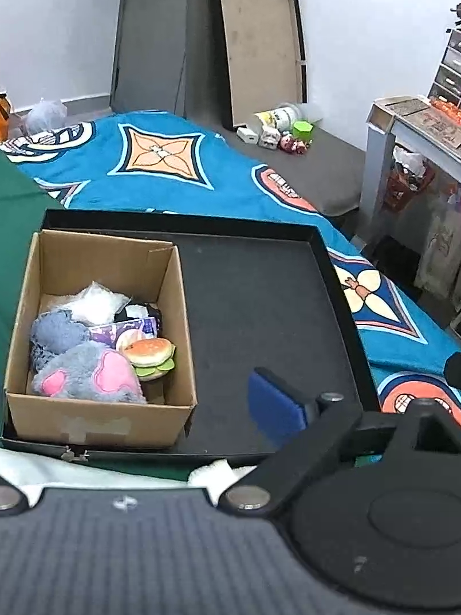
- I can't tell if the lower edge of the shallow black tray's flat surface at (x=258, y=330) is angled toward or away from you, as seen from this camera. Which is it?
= toward me
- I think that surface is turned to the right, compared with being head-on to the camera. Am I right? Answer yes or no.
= yes
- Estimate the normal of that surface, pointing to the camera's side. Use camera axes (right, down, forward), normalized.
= x=0.27, y=-0.62, z=-0.74
